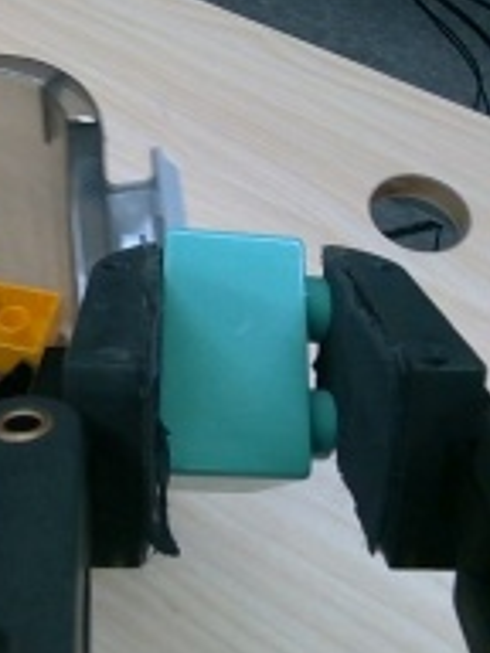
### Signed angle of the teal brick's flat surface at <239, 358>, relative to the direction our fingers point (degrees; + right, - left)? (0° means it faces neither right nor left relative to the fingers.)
0

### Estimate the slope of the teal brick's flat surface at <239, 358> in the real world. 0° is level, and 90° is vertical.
12 degrees

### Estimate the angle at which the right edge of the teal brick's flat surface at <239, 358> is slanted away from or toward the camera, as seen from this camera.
Away from the camera by 5 degrees

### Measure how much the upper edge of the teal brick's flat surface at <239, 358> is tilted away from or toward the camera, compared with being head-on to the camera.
Away from the camera by 16 degrees

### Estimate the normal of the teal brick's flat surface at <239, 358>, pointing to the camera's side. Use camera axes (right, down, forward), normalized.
(0.10, -0.31, -0.94)

